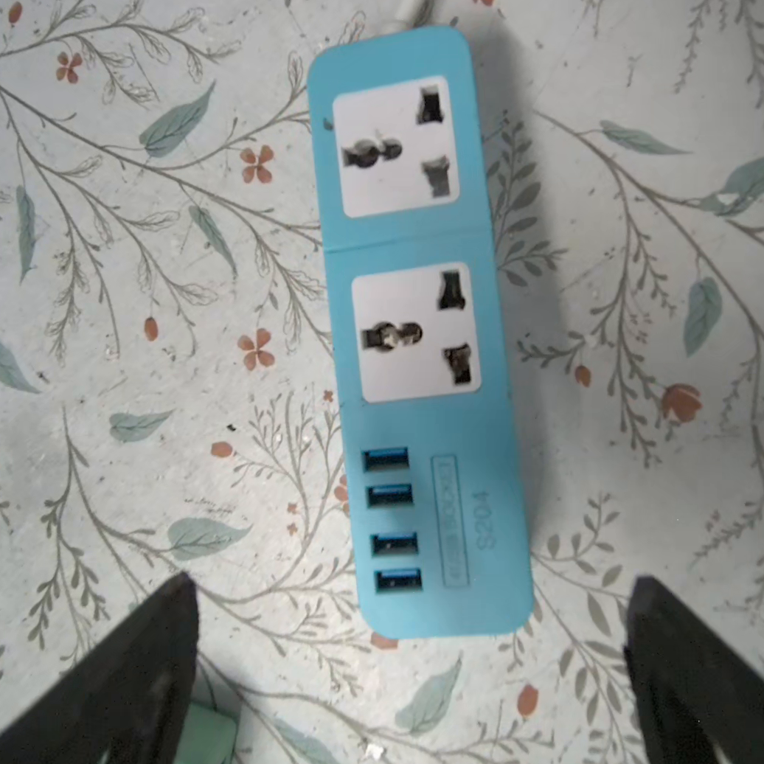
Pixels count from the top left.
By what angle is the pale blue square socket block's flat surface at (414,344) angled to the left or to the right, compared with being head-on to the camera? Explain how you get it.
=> Normal (right, down, forward): (-0.21, 0.08, -0.97)
Result: left by 8°
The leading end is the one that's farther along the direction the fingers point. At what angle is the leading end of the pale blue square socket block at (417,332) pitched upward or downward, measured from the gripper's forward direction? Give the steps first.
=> Ends: upper (386,32); lower (447,640)
Axis, lower to upper (right, down, forward): (-0.11, -0.99, -0.06)
Fingers: (0.04, -0.55, 0.83)
Result: up by 61°
